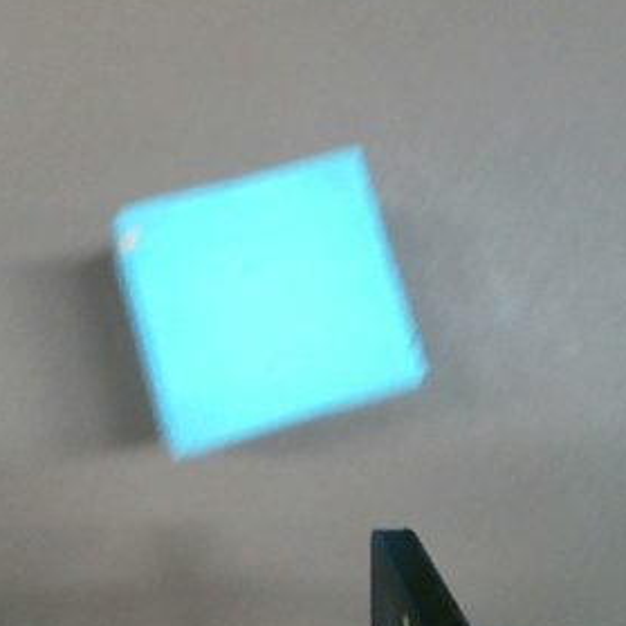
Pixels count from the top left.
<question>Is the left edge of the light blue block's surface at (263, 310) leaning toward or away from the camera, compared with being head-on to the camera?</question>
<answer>toward the camera</answer>
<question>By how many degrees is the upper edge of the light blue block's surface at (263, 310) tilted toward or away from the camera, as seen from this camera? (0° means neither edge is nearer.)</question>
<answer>2° away from the camera</answer>
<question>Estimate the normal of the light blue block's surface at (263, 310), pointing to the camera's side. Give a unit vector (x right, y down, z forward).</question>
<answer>x=0.21, y=-0.04, z=-0.98</answer>
